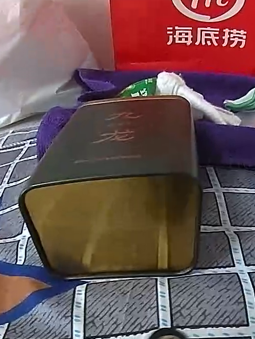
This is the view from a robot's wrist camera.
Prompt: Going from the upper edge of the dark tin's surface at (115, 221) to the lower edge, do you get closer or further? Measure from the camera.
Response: Further.

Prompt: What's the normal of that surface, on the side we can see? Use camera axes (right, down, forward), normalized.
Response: x=-0.09, y=0.51, z=-0.86

